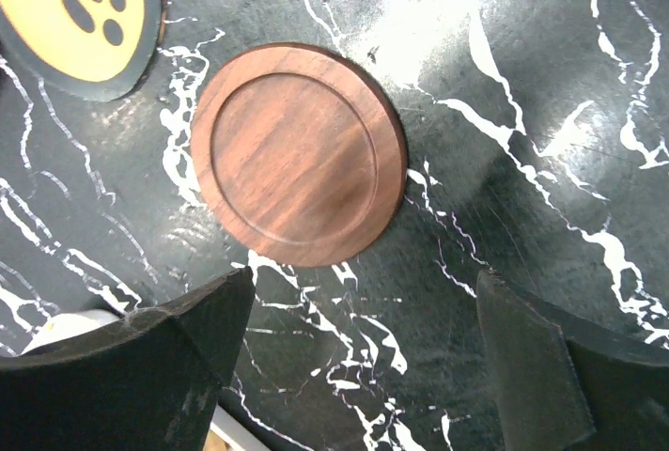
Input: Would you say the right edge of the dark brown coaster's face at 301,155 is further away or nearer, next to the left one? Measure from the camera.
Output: nearer
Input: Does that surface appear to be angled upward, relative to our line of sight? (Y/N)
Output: N
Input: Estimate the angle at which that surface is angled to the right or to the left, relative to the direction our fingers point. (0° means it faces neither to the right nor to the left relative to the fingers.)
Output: 13 degrees to the left
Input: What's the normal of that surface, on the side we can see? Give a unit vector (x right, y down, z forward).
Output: x=-0.29, y=0.37, z=-0.88
